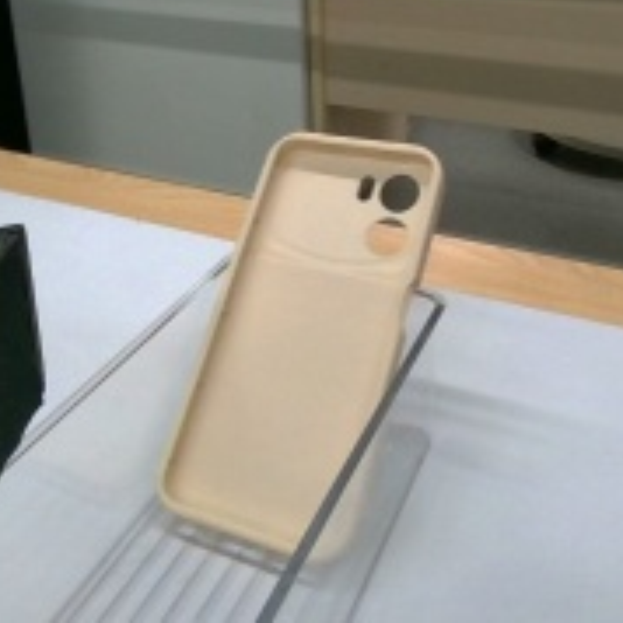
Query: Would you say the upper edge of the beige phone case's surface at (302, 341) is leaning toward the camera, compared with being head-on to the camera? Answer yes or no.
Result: No.
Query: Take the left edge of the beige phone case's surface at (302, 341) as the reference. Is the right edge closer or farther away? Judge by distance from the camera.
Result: Closer.
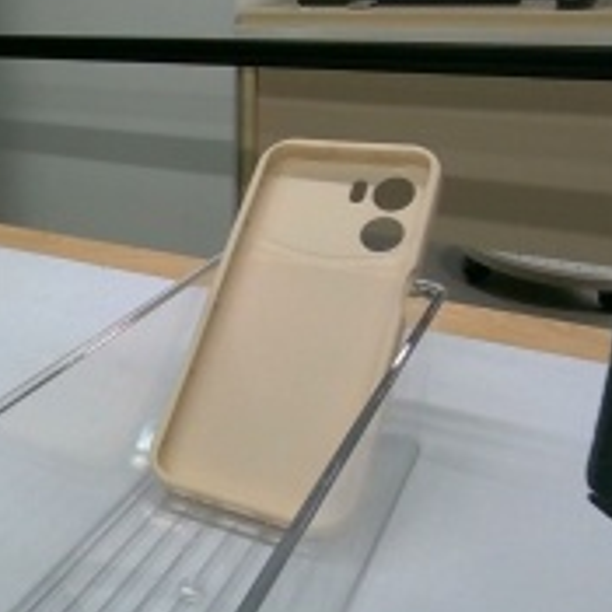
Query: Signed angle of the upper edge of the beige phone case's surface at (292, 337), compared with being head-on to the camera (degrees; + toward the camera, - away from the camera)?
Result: -28
